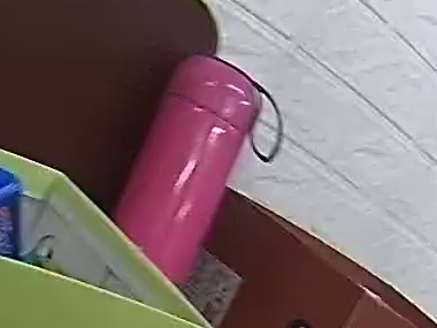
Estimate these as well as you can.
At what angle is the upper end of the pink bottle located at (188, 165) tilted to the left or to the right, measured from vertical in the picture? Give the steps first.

Ends: upper (223, 61); lower (148, 270)
Result: right by 20 deg

